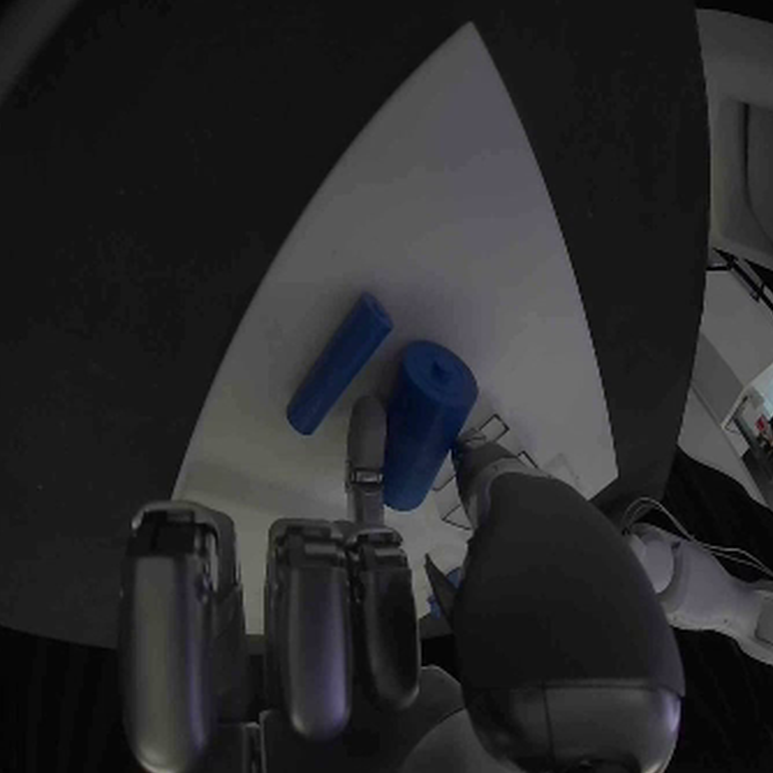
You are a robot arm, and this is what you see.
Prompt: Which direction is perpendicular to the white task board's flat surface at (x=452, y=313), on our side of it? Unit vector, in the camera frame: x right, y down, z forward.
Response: x=0.25, y=0.64, z=-0.72

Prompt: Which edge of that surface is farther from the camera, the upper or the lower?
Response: Lower

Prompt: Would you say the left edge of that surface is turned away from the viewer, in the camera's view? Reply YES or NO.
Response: NO

